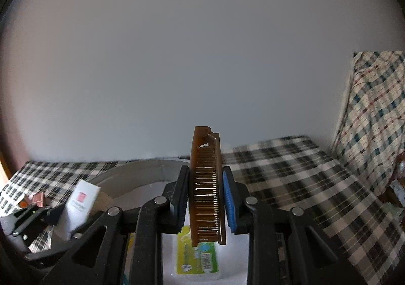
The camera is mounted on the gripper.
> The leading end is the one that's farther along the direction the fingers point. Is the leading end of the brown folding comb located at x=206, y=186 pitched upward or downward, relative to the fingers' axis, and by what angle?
up by 35°
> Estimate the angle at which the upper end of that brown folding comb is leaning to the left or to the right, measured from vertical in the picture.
left by 1°
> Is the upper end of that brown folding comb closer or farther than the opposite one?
farther
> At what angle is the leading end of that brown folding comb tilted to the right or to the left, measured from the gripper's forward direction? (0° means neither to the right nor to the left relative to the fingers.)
0°
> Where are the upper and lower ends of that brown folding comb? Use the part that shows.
x=205, y=126 and x=207, y=246
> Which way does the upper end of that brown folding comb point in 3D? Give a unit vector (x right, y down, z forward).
[0.00, -0.81, 0.58]
